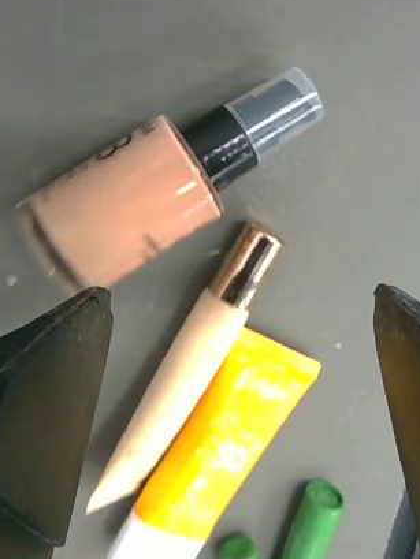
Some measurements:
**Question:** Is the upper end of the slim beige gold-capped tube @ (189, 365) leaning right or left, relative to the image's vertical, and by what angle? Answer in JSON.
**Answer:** {"direction": "right", "degrees": 30}

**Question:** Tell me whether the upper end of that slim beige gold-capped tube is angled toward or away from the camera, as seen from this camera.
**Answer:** Toward.

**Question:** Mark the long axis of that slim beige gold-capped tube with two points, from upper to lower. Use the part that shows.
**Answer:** (266, 231) and (99, 519)

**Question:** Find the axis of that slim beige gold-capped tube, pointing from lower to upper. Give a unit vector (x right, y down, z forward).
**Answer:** x=0.47, y=-0.84, z=-0.27

